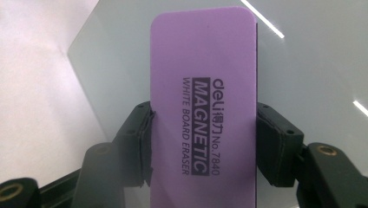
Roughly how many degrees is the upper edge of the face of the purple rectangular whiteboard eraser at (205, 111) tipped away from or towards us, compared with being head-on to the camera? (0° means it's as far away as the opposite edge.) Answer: towards us by 2 degrees
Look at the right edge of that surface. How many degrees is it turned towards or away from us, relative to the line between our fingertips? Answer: towards us by 12 degrees
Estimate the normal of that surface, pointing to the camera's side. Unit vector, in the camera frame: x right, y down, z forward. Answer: (-0.20, 0.00, -0.98)
